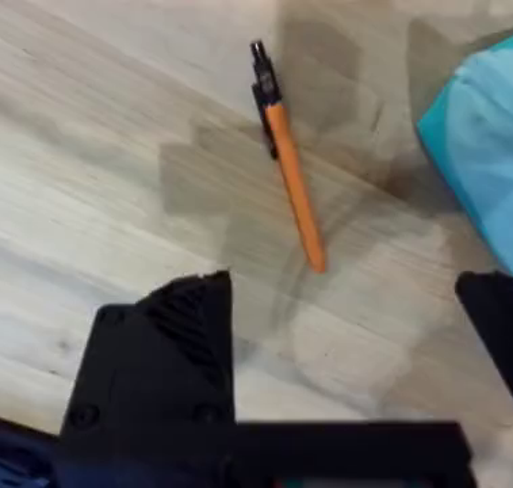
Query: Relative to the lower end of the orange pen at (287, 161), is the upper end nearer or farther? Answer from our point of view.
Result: Nearer
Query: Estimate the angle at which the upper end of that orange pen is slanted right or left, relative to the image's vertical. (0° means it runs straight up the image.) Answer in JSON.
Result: {"direction": "left", "degrees": 16}
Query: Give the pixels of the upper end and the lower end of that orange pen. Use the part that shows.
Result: (252, 42) and (320, 272)
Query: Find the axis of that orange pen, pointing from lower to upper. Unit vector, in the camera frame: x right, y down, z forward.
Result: x=-0.30, y=-0.84, z=-0.45
